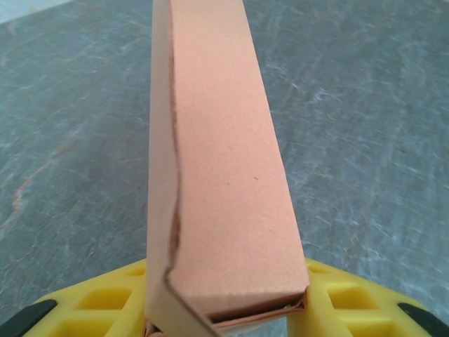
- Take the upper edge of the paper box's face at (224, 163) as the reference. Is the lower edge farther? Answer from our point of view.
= No
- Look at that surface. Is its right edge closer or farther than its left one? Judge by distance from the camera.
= Farther
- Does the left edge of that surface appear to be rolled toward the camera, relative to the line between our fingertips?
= Yes
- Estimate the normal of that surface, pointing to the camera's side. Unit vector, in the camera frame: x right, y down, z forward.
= x=0.23, y=-0.51, z=-0.83
